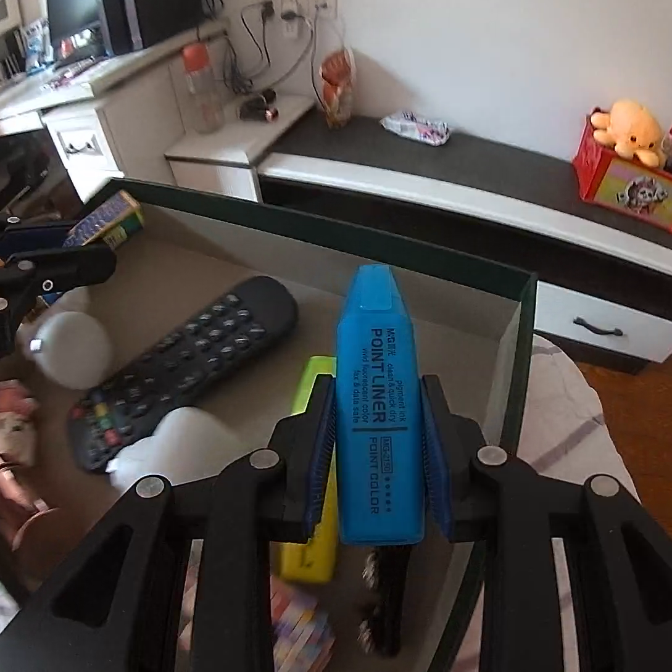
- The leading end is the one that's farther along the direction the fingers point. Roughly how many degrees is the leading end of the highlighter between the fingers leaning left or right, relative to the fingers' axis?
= 3° left.
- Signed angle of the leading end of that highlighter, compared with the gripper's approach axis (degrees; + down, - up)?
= -36
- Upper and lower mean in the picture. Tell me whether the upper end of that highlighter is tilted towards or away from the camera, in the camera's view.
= Away.
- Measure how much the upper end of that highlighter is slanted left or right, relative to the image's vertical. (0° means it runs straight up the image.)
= 3° left.
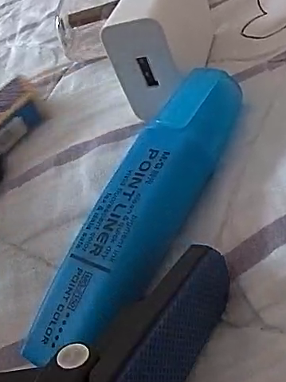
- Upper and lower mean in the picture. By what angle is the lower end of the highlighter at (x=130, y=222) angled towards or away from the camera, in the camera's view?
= 19° towards.
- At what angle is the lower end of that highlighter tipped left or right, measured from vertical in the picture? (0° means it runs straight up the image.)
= 32° left.
